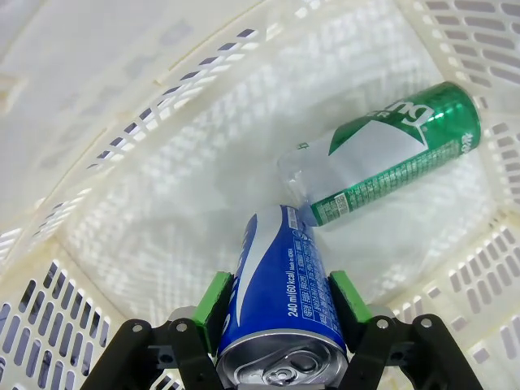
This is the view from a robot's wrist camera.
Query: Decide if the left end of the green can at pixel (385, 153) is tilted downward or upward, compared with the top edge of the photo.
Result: Downward
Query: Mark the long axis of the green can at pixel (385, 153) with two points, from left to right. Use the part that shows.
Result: (293, 198) and (474, 106)
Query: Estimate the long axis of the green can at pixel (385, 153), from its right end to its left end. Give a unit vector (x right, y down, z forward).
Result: (-0.88, 0.44, 0.14)
